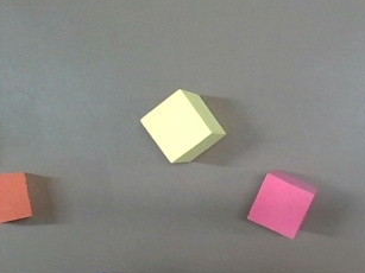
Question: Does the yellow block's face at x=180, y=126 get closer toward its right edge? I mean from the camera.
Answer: yes

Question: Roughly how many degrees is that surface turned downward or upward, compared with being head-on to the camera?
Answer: 2 deg up

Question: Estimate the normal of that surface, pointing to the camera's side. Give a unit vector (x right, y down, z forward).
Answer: (-0.36, -0.01, -0.93)

